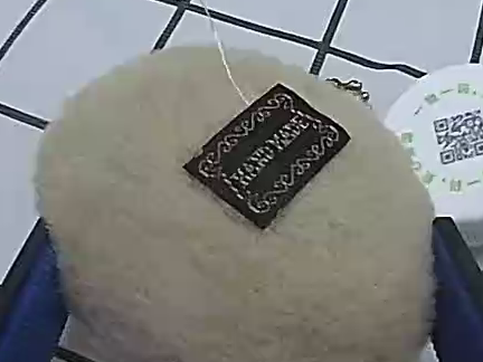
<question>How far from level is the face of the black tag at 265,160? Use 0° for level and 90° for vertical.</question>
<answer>7 degrees.</answer>
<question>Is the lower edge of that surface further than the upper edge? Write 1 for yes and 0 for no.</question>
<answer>0</answer>
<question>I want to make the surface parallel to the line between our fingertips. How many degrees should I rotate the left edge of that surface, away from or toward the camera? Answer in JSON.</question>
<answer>{"turn": "away", "degrees": 7}</answer>
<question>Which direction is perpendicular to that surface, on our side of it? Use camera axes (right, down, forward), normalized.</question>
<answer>x=0.13, y=-0.45, z=-0.88</answer>
